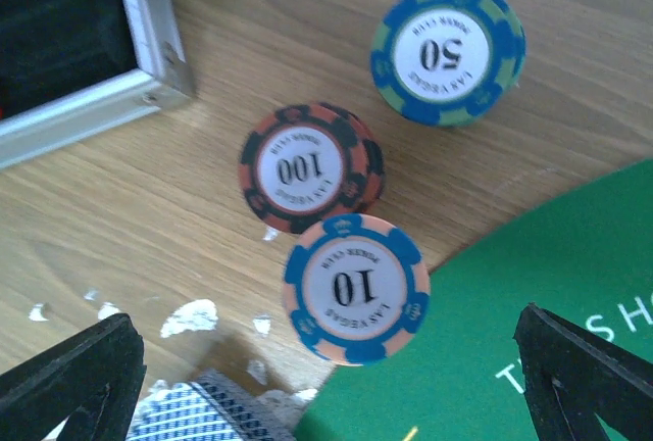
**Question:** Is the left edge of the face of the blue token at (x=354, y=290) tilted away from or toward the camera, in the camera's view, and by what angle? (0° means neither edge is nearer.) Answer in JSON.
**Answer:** {"direction": "away", "degrees": 5}

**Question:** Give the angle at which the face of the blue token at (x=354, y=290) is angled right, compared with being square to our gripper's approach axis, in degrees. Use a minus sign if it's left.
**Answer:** -9

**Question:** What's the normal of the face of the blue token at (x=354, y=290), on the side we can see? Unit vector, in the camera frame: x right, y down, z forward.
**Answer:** x=-0.15, y=0.01, z=-0.99

